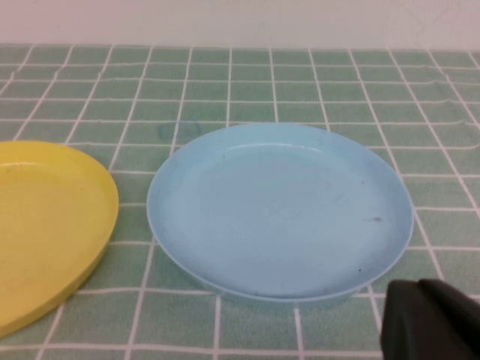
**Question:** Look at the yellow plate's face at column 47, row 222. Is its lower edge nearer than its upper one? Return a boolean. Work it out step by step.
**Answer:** Normal (right, down, forward): x=0.00, y=-0.73, z=-0.68
Result: True

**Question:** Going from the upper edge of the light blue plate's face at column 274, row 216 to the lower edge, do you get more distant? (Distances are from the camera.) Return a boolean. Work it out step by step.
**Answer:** Normal (right, down, forward): x=0.01, y=-0.74, z=-0.68
Result: False

